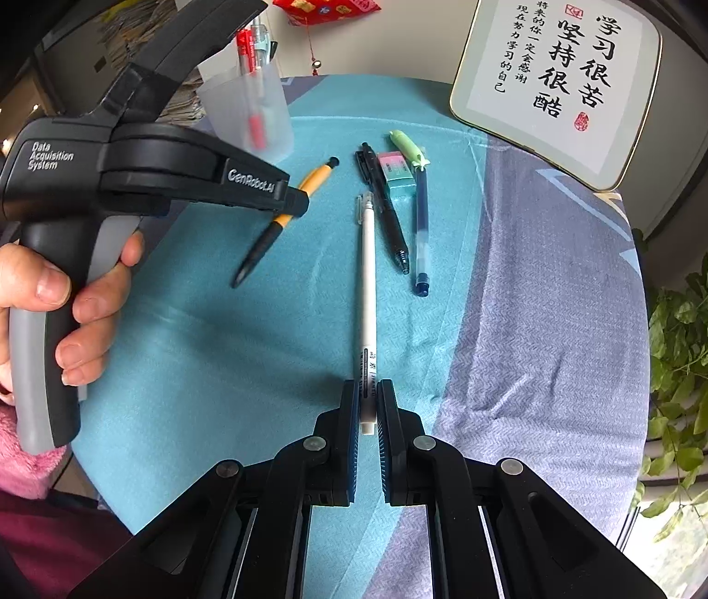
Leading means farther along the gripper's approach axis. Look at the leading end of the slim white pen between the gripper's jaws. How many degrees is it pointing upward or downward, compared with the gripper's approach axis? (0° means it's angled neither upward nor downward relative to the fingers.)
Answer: up by 49 degrees
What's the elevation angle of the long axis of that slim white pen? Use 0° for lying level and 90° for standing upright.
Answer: 2 degrees
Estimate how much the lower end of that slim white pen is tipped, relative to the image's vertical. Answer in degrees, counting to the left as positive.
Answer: 0
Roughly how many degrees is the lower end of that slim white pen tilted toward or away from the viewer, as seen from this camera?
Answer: toward by 33 degrees
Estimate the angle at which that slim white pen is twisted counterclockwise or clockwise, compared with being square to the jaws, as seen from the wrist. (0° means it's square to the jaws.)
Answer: 0 degrees
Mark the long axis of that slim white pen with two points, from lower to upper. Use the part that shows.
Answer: column 368, row 434 and column 368, row 191
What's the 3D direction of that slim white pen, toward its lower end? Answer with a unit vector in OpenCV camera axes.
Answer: [-0.02, 0.87, -0.49]
